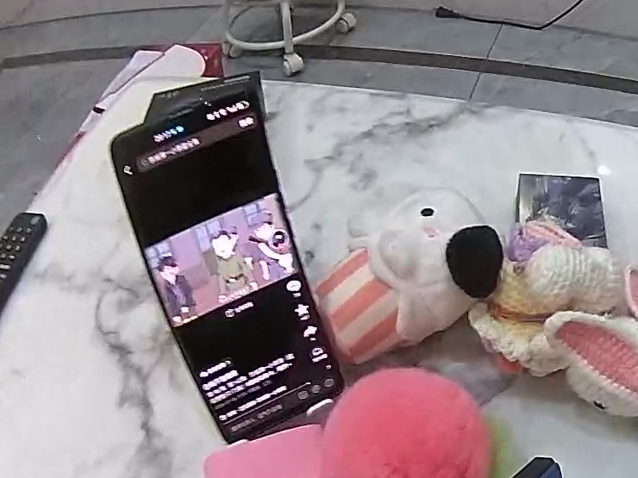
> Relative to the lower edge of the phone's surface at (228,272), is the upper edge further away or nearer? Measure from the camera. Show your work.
Normal (right, down, forward): x=0.18, y=0.26, z=-0.95
Result: Nearer
